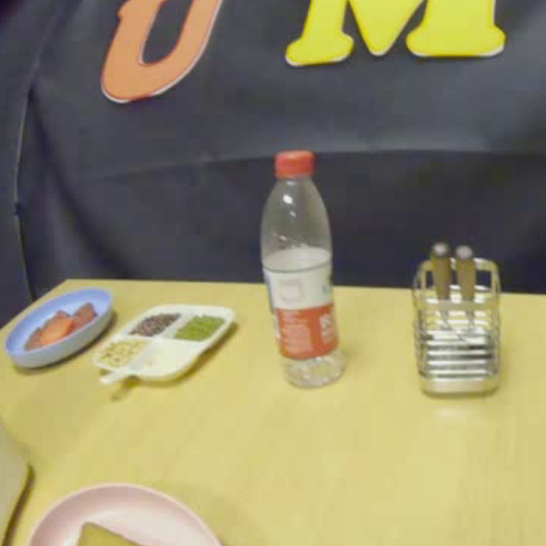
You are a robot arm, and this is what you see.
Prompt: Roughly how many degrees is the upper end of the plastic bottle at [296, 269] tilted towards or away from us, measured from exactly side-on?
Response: Towards by 14 degrees

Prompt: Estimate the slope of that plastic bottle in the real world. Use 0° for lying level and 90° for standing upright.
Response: 84 degrees

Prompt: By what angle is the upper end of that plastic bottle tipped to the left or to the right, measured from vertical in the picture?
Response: Left by 5 degrees

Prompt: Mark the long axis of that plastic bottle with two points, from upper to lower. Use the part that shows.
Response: [294, 150] and [316, 386]

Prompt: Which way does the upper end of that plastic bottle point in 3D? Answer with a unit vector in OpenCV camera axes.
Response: (-0.13, -0.96, -0.23)

